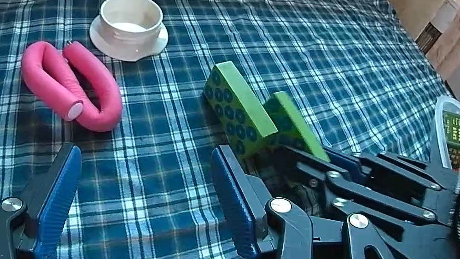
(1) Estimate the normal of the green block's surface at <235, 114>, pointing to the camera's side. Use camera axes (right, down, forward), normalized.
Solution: (-0.77, 0.24, -0.59)
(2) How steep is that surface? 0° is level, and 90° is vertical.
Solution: 86°
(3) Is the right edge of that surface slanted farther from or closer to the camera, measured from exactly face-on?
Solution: Closer
